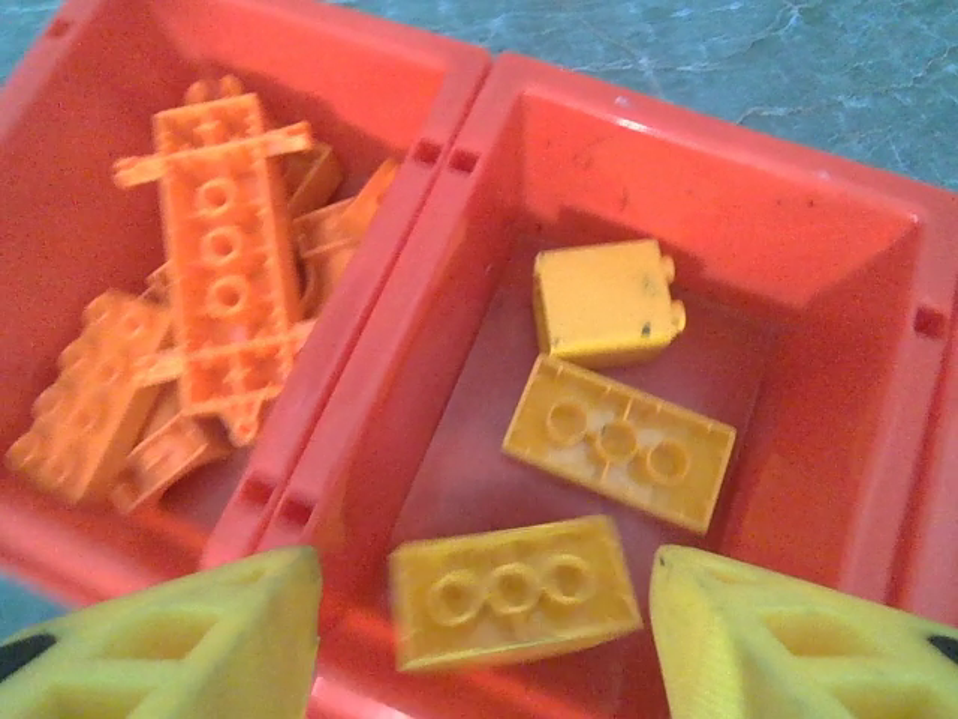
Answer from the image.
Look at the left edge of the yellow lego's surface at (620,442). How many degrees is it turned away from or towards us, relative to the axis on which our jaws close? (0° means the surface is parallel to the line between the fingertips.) 2 deg away.
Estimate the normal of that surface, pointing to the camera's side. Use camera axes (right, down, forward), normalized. [-0.05, -0.21, -0.98]
